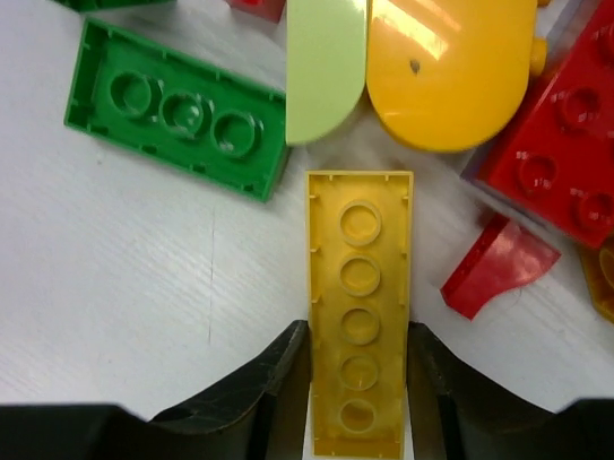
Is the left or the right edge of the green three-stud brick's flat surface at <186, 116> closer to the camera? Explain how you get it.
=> Normal (right, down, forward): (-0.12, 0.14, -0.98)
Result: the right edge
